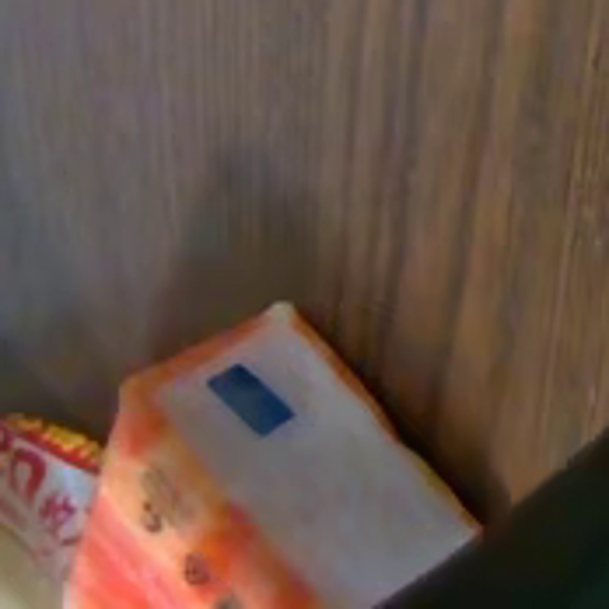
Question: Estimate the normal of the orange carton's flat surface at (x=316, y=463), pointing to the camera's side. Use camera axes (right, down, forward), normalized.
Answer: [0.20, -0.55, -0.81]

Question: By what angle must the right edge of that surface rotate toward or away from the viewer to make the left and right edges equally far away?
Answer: turn it 13 degrees toward the viewer

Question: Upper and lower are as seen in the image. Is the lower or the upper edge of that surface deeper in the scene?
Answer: upper

